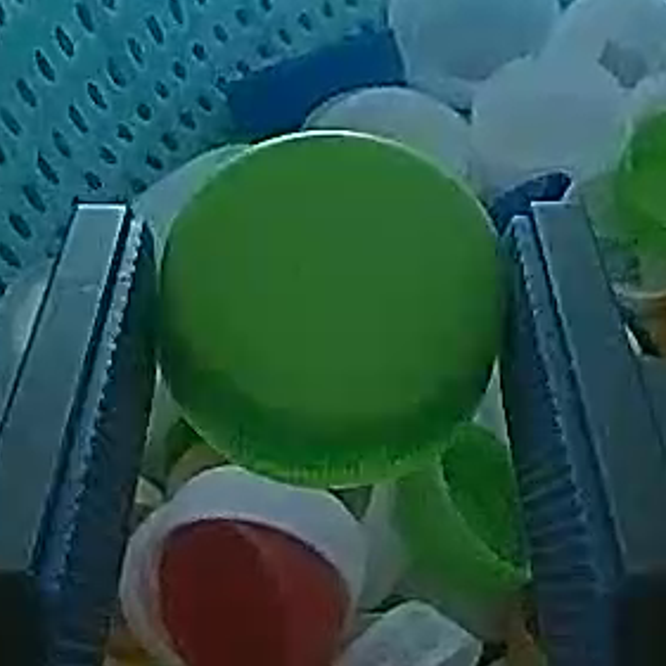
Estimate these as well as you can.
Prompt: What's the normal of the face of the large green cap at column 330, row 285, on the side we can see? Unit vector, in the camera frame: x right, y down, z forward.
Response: (0.01, -0.41, -0.91)

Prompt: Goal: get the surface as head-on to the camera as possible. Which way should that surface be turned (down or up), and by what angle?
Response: turn it down by 26 deg

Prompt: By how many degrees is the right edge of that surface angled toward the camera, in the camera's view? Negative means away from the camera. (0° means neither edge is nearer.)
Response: -1

